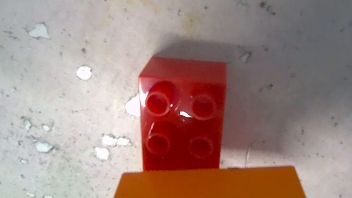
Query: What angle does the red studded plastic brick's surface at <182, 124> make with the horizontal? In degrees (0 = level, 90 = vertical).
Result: 3°
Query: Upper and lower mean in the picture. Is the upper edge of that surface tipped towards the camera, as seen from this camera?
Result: Yes
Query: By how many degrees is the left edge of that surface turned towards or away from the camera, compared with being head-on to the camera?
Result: 8° away
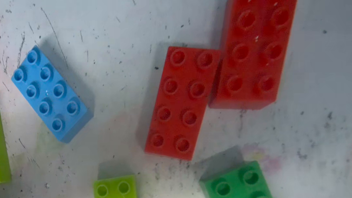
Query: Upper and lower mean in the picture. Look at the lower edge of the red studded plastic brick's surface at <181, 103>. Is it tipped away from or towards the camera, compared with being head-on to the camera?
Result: Towards
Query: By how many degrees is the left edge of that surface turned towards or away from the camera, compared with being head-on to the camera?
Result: 3° towards
